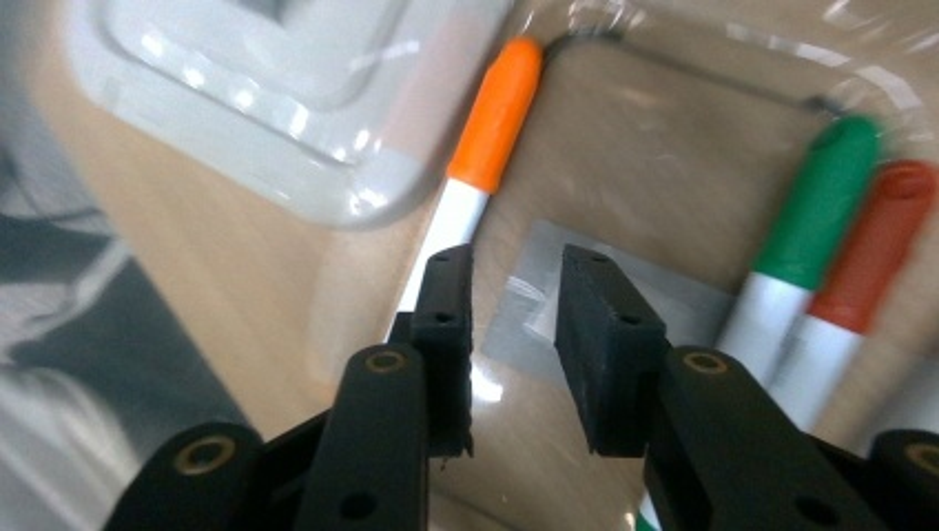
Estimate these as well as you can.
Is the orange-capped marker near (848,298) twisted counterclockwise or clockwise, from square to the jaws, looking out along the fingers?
clockwise
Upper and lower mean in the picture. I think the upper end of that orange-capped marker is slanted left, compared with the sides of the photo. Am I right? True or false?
false
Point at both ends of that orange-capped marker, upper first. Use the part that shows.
(923,162) and (782,418)
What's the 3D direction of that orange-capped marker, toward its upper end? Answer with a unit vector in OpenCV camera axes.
[0.36, -0.92, -0.17]
